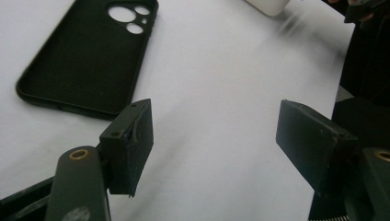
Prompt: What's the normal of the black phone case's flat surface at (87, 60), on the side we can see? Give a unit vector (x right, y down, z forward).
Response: [0.33, -0.50, -0.80]

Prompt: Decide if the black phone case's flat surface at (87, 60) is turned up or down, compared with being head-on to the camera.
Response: Up.

